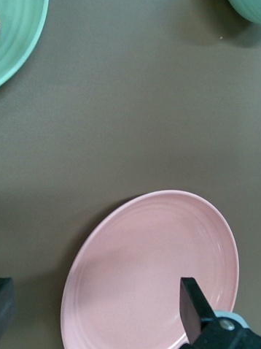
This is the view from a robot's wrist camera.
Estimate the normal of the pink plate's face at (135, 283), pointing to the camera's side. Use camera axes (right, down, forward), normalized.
x=0.49, y=0.06, z=-0.87
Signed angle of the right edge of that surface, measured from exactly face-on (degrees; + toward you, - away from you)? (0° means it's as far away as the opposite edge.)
-33
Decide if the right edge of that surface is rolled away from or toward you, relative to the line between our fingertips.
away from me
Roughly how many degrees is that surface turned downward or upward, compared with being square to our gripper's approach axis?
0°
